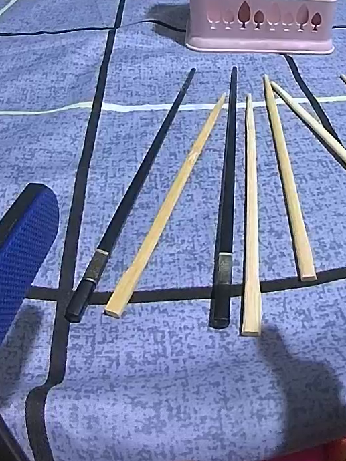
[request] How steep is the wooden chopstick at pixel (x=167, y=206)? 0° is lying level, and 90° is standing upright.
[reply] 0 degrees.
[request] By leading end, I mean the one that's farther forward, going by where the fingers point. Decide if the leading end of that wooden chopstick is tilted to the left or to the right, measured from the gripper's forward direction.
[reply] To the right.
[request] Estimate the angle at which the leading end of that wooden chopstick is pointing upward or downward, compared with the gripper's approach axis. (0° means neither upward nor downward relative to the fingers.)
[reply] 12 degrees upward.
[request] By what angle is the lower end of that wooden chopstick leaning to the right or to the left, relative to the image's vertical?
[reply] 27 degrees to the left.
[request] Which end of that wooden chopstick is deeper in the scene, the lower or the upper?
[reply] The upper end.
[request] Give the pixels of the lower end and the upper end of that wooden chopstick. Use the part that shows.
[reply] (x=110, y=316) and (x=224, y=94)
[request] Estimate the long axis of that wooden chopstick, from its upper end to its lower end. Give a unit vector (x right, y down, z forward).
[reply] [-0.34, 0.73, -0.60]
